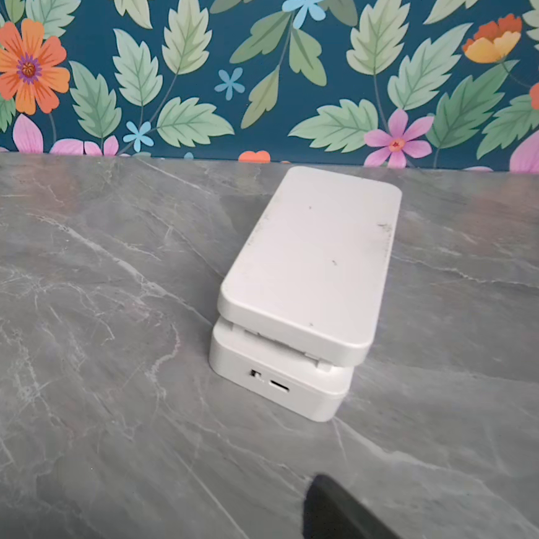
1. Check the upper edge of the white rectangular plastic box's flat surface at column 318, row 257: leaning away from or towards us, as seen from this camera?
away
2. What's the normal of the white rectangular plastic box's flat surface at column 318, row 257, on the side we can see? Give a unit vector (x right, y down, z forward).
[0.19, -0.74, -0.65]
